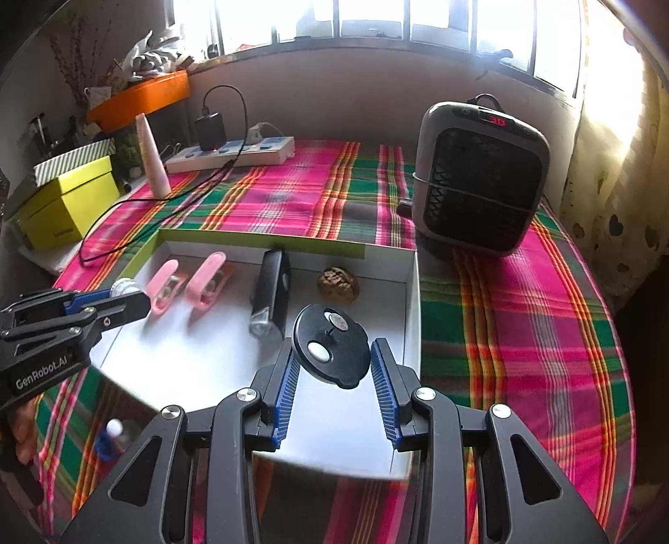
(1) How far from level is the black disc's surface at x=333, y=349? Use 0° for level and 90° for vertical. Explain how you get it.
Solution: Normal (right, down, forward): x=0.43, y=-0.66, z=-0.62
Up: x=-0.02, y=-0.69, z=-0.73
Result: 26 degrees.
